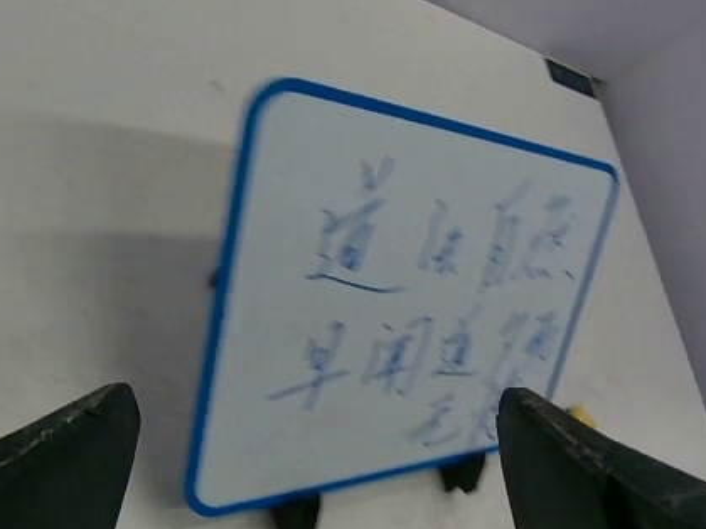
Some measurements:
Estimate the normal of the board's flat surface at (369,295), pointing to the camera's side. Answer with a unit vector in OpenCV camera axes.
[0.64, 0.25, -0.72]
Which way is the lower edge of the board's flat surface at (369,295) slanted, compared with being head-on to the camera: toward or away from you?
Away.
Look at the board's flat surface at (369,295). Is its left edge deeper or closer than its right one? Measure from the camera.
Closer.
